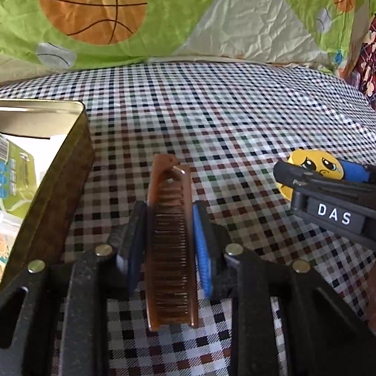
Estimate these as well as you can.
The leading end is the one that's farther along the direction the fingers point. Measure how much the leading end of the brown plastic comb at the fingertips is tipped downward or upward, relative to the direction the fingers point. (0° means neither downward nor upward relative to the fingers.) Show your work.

Ends: upper (167, 154); lower (174, 331)
Axis, lower to upper (right, down, forward): (-0.08, -0.89, 0.44)
Fingers: (-0.09, -0.42, 0.90)
Result: up by 39°

